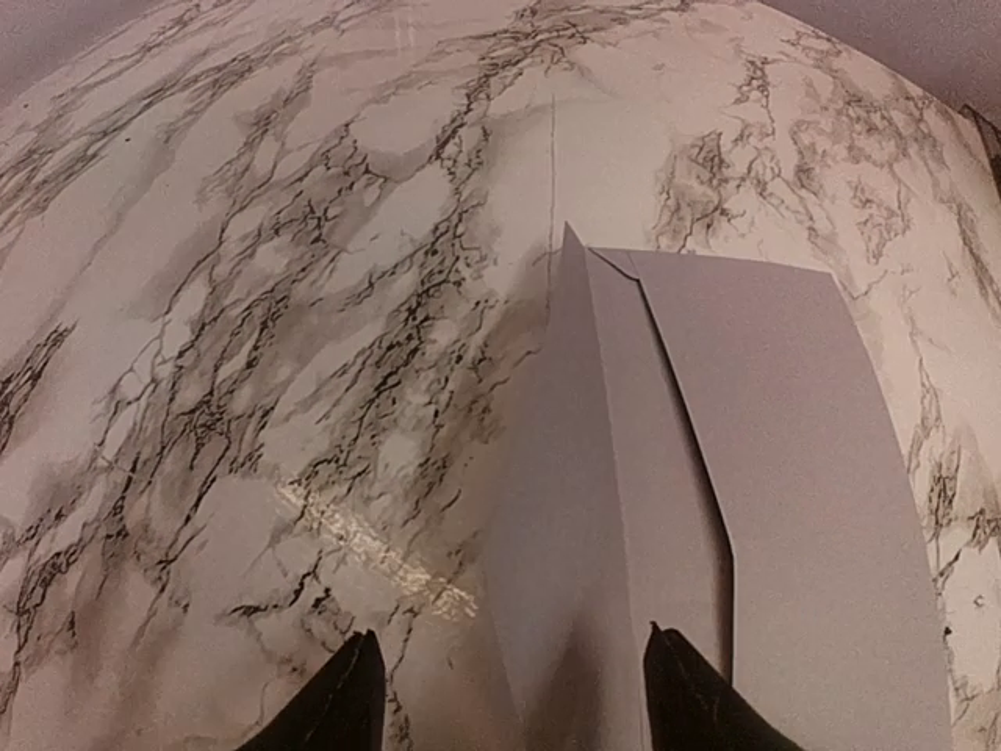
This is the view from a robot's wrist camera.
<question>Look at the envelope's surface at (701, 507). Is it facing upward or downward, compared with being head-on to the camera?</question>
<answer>up</answer>
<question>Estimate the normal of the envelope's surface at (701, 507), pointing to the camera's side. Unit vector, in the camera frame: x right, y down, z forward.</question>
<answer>[0.03, -0.50, -0.87]</answer>
